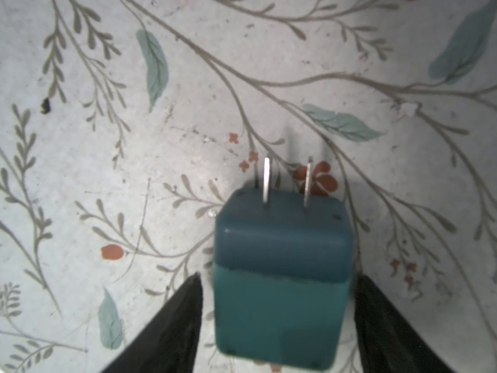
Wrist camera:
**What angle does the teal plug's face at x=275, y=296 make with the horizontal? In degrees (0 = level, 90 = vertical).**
4 degrees.

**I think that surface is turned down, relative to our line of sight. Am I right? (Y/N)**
Y

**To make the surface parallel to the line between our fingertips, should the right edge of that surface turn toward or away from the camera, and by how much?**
Turn it 7 degrees away from the camera.

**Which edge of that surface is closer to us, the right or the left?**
The right edge.

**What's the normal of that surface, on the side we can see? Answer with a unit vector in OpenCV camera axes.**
(-0.22, 0.37, -0.90)

